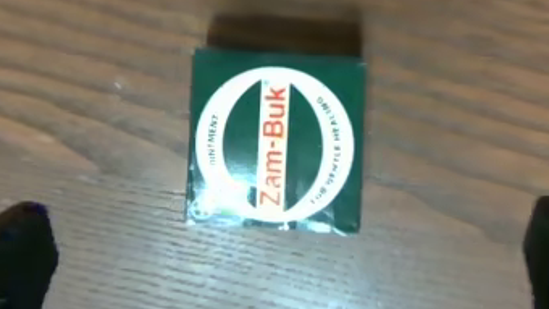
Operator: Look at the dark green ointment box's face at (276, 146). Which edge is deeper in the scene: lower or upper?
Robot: Lower
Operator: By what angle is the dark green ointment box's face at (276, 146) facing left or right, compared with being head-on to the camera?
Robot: Left by 3 degrees
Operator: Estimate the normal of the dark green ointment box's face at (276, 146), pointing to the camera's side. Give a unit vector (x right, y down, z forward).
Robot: [-0.06, 0.26, -0.96]
